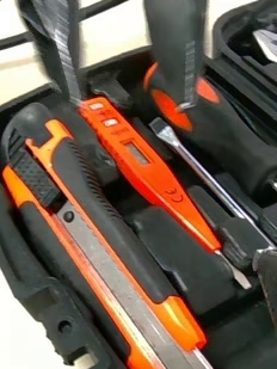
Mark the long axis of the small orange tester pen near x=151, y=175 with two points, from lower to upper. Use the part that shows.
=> x=216, y=251 and x=86, y=100
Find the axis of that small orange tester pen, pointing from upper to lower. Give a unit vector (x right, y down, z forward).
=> [0.54, 0.65, -0.53]
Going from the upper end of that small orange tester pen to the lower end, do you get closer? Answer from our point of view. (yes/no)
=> Yes
